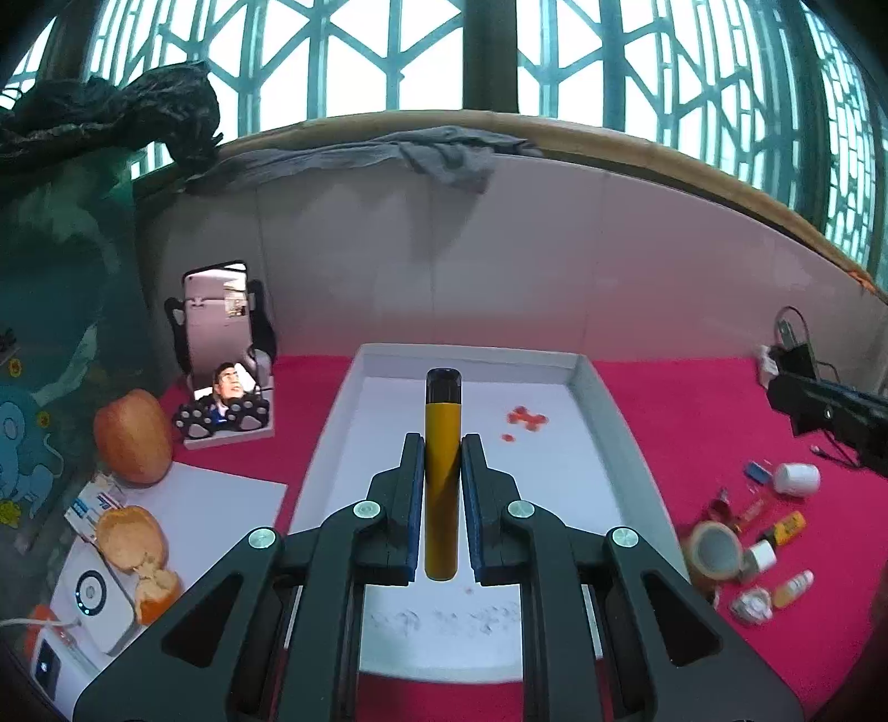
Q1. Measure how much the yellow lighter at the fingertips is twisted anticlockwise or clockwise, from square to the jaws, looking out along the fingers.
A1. clockwise by 1 degree

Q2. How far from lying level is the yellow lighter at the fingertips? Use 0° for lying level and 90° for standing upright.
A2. 50 degrees

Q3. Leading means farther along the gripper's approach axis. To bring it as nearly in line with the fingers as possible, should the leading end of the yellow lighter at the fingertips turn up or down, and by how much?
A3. turn it down by 68 degrees

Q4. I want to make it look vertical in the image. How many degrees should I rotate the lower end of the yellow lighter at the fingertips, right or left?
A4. turn it right by 1 degree

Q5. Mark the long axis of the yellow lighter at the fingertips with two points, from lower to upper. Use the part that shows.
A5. (439, 580) and (444, 368)

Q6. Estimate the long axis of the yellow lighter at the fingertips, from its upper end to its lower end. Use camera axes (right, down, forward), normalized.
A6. x=-0.02, y=0.99, z=-0.13

